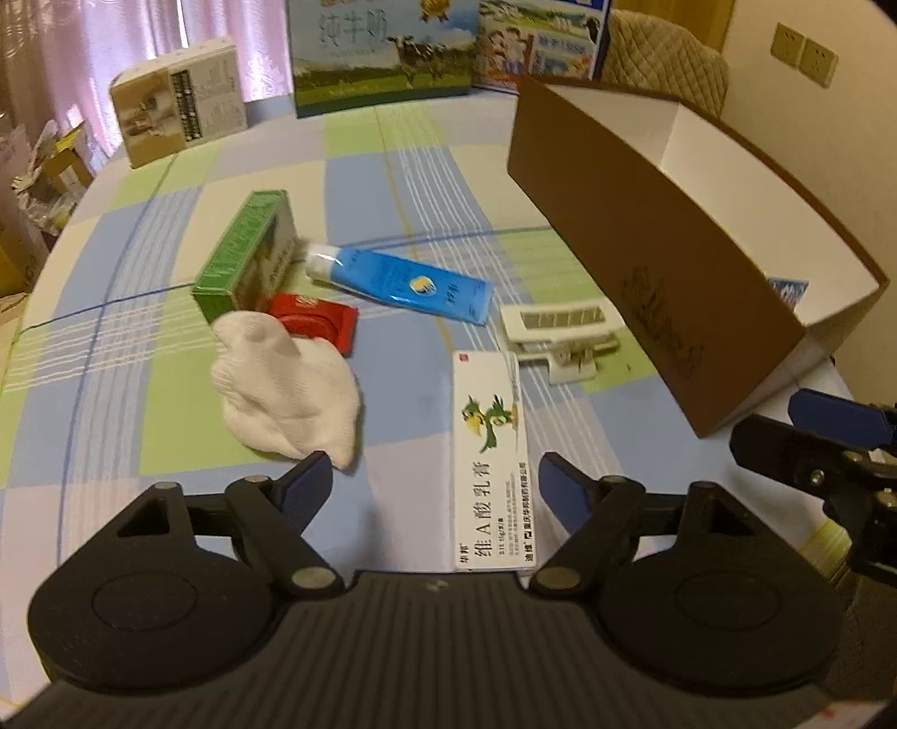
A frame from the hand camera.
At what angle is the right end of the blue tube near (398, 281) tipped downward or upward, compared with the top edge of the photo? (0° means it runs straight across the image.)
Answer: 15° downward
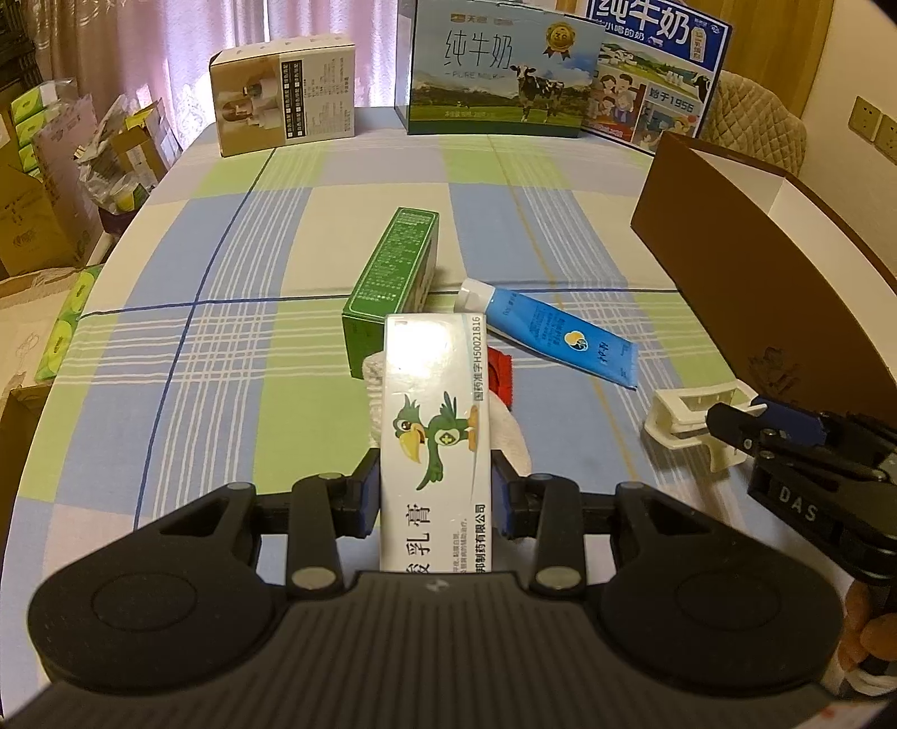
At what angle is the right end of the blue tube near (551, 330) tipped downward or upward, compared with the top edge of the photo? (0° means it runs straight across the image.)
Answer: 26° downward
